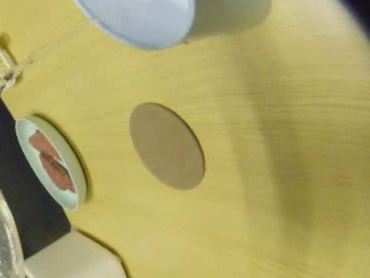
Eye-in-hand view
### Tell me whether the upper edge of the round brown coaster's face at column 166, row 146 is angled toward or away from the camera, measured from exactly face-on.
toward the camera

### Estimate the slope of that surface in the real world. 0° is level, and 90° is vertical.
1°

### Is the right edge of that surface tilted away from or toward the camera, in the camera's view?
toward the camera

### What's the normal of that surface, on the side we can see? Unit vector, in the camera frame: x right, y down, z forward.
(-0.66, 0.34, -0.67)

